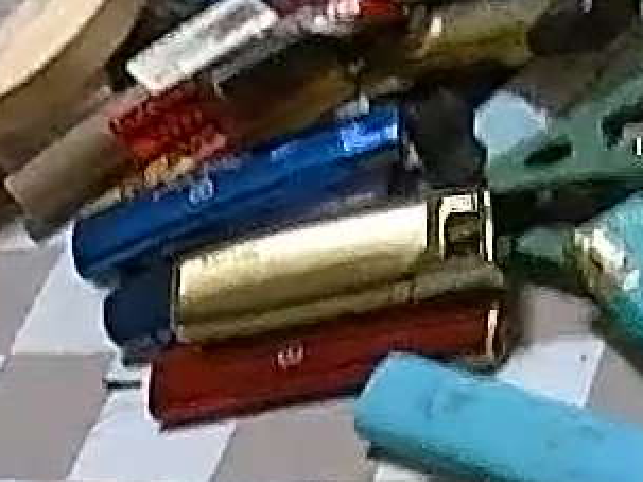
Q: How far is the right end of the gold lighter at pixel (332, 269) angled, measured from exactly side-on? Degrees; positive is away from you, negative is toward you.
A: -27
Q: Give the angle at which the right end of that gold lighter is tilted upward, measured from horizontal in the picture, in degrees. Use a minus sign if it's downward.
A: 13
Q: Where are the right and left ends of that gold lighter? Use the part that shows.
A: (497, 236) and (168, 310)
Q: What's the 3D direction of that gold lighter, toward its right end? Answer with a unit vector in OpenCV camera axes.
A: [0.87, -0.22, -0.44]
